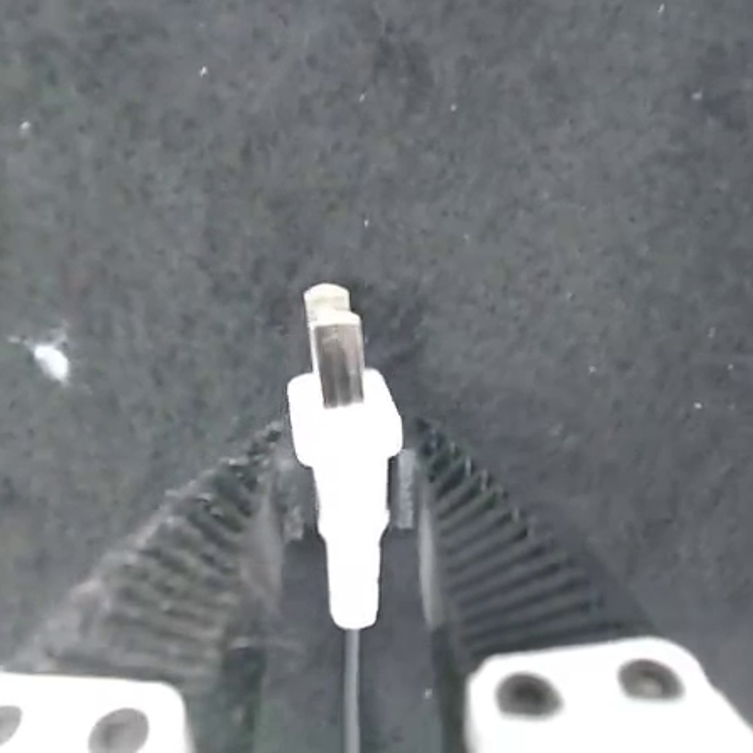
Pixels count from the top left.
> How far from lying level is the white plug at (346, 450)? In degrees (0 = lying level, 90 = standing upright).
4 degrees
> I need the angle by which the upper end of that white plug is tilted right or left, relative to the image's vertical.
left by 5 degrees
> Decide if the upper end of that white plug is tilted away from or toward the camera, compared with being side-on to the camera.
toward
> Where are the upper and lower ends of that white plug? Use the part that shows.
(333, 285) and (360, 628)
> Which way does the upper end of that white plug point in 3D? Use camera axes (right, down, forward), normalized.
(-0.06, -0.94, -0.33)
